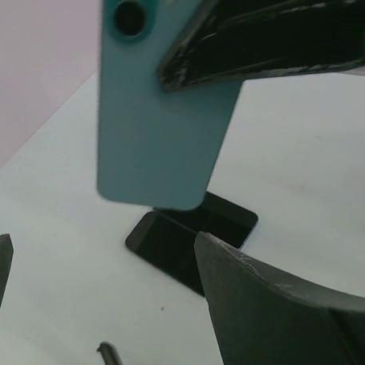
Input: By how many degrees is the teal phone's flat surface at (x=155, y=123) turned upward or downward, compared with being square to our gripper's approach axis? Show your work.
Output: Normal (right, down, forward): (-0.03, 0.65, -0.76)
Fingers: (-0.15, -0.75, 0.65)
Result: Up by 7°.
